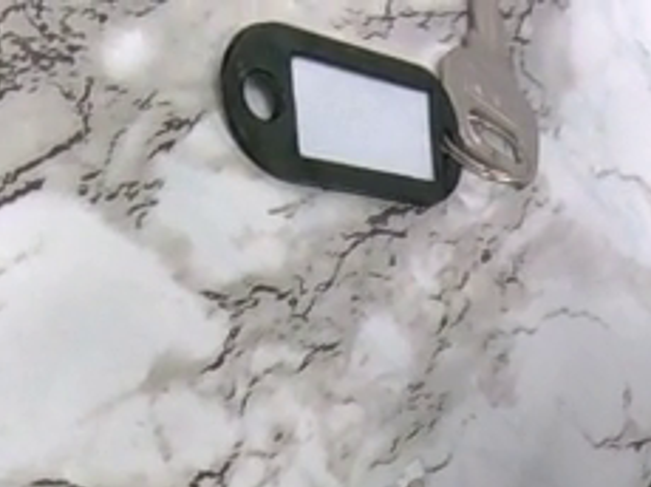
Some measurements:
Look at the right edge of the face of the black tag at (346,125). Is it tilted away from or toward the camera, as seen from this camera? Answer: away
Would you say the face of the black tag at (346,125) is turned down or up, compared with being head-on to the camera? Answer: up
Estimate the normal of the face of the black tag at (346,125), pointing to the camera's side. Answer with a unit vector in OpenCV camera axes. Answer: x=0.64, y=-0.23, z=-0.73
